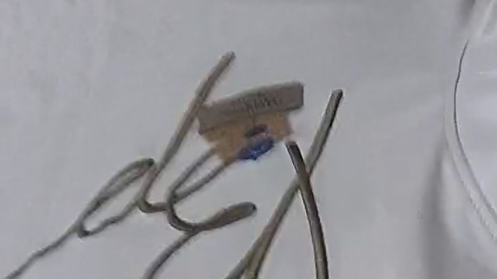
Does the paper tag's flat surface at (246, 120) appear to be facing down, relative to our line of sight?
no
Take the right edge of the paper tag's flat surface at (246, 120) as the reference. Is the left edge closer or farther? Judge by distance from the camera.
farther
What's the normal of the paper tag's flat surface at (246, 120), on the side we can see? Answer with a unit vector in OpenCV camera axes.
[-0.35, -0.71, -0.60]
